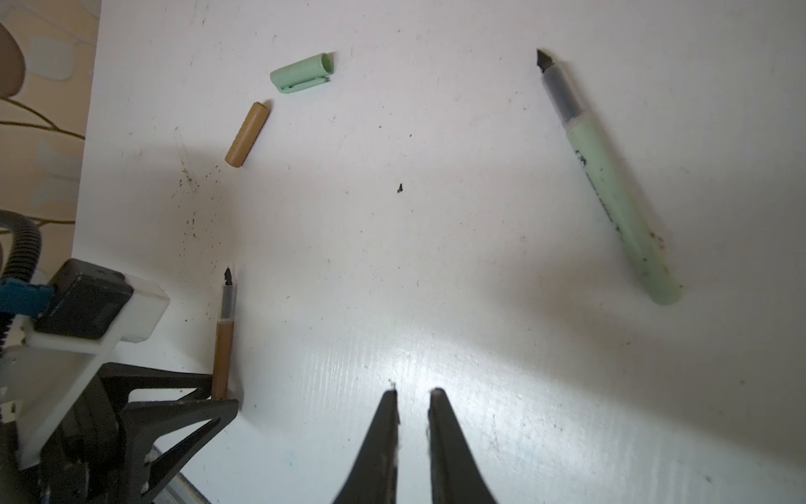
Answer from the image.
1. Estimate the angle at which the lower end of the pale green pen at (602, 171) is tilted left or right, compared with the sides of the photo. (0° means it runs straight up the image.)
Right by 27°.
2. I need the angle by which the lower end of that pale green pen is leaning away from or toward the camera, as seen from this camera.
Toward by 12°.
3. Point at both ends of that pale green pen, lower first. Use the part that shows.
(668, 304) and (540, 47)
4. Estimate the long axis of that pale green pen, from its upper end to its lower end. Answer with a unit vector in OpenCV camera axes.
(0.31, 0.93, -0.21)
